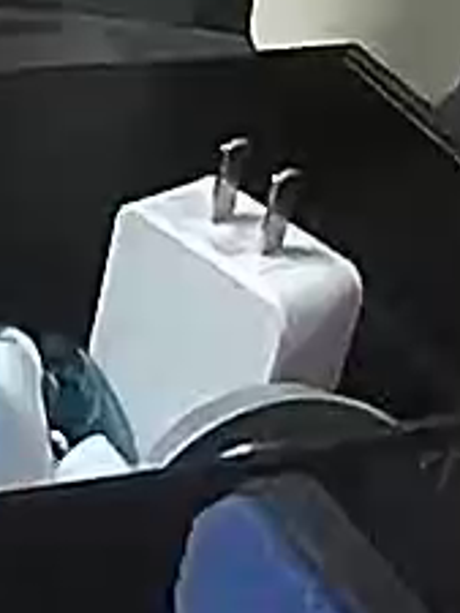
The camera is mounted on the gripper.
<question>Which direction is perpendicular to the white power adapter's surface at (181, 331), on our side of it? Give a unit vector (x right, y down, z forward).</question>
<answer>[-0.63, 0.24, -0.74]</answer>
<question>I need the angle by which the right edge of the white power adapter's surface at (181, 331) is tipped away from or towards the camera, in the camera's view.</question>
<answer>towards the camera by 42 degrees</answer>
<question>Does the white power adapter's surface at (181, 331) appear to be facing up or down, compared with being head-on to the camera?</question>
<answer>down</answer>
